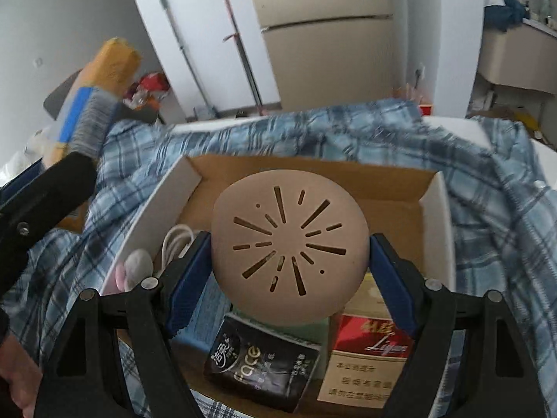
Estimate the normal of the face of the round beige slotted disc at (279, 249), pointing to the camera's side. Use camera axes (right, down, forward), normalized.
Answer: (-0.05, -0.42, -0.91)
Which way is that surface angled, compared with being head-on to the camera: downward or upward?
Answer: Upward
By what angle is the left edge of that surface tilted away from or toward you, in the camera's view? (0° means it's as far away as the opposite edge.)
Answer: 3 degrees away from me
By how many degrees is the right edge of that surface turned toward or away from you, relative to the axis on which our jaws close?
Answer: 1 degree toward me
